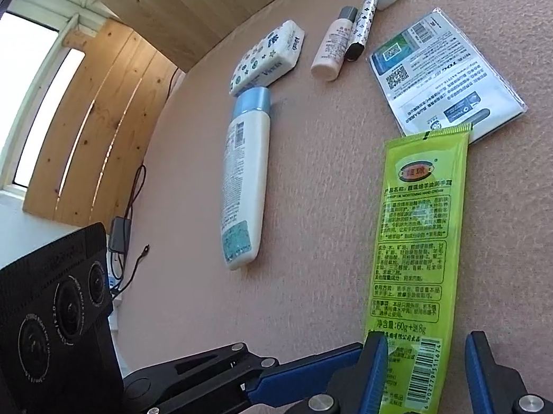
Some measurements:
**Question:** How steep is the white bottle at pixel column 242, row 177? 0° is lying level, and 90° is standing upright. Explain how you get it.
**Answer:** Ends: lower column 240, row 269; upper column 254, row 86
Axis, upper to lower (right, down, forward): x=0.01, y=0.92, z=-0.39
Up: x=-0.77, y=-0.28, z=-0.57
Result: 3 degrees

